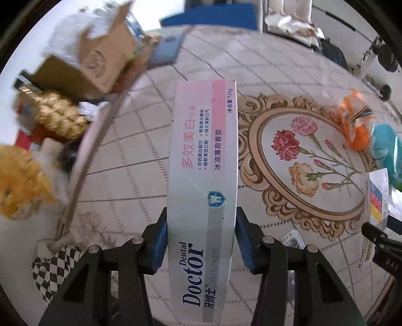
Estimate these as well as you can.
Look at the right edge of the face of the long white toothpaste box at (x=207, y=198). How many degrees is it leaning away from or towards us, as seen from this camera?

towards by 6°

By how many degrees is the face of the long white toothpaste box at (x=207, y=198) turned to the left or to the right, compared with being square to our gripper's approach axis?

left by 10°

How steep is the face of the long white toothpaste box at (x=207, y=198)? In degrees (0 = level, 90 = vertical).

9°

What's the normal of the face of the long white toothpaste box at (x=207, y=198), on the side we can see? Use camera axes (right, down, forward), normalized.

(-0.15, -0.13, -0.98)

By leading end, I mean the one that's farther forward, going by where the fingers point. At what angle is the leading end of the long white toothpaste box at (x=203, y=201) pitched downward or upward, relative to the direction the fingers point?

up by 70°

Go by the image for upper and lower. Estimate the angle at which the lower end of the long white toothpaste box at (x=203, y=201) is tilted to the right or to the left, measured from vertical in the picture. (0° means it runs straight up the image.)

left by 3°

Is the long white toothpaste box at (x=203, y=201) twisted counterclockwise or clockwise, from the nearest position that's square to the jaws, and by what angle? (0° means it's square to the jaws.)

CW by 2°

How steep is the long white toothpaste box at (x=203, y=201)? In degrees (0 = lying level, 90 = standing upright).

8°

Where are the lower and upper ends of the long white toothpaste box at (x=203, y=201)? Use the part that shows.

(x=197, y=322) and (x=208, y=78)

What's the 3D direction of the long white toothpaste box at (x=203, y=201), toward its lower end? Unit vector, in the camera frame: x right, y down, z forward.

(-0.04, 0.99, -0.12)

